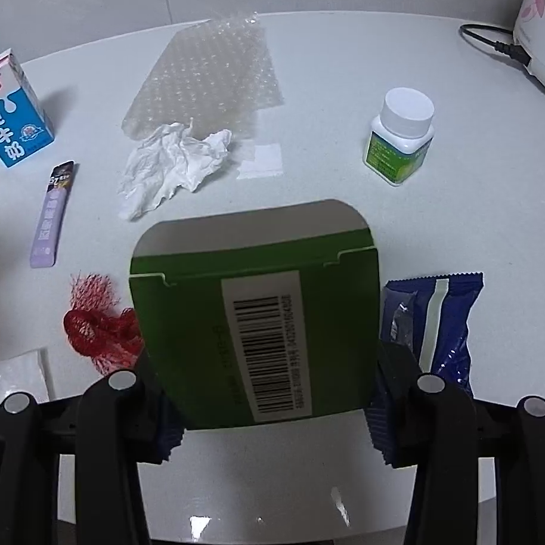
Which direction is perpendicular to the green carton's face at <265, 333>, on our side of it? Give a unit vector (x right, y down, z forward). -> (0.07, 0.48, -0.87)
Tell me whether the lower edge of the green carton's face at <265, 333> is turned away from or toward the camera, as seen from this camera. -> away
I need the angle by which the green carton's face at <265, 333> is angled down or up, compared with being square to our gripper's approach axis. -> 6° down
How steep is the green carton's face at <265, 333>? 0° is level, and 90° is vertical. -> 53°
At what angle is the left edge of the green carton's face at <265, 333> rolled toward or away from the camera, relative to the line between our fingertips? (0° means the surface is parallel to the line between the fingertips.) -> 5° toward
